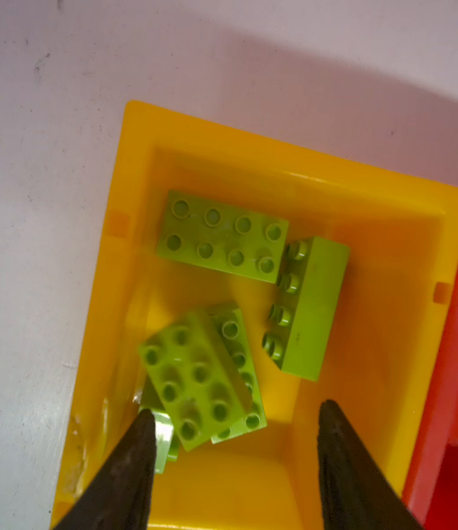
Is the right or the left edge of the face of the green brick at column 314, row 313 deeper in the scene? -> right
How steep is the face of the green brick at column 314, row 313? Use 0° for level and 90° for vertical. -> 2°
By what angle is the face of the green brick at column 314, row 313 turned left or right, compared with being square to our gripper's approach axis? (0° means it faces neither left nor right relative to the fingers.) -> right by 7°
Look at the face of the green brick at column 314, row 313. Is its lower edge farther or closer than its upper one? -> farther
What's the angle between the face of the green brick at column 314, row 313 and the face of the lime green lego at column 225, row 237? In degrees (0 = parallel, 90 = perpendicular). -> 3°
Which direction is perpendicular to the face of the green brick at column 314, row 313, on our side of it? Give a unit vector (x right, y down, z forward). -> (0.15, 0.07, -0.99)
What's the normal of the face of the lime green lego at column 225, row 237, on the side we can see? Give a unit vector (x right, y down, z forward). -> (0.15, 0.12, -0.98)
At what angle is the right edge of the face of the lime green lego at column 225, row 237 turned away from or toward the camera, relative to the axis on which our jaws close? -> away by 6°
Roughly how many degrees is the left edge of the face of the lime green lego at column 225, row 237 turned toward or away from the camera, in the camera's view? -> toward by 8°
